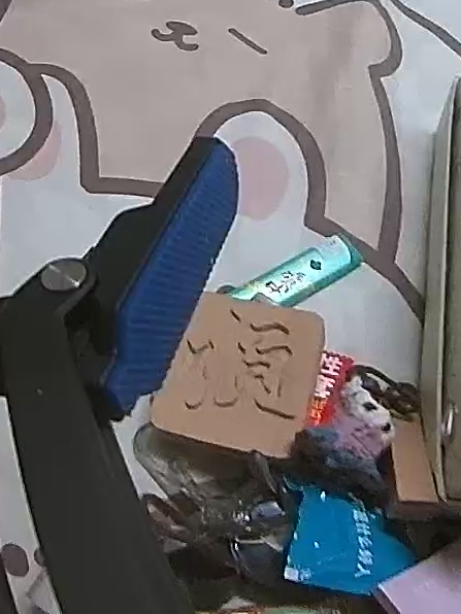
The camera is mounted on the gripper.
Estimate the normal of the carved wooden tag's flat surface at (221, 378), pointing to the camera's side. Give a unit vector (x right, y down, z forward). [-0.11, -0.53, -0.84]
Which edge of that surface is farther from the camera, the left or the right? left
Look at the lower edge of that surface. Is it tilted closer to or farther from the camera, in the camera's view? closer
